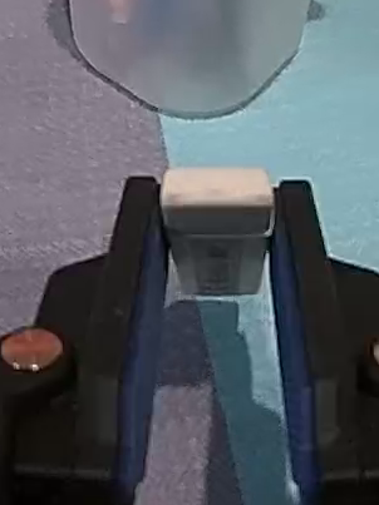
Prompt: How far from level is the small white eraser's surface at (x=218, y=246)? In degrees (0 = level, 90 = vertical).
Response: 89 degrees

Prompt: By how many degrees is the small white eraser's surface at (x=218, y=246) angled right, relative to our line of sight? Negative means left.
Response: 3

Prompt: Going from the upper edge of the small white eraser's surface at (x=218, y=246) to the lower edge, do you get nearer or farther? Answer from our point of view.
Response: farther

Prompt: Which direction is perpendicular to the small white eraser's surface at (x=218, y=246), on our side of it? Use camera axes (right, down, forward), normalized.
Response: (0.00, 0.85, -0.52)

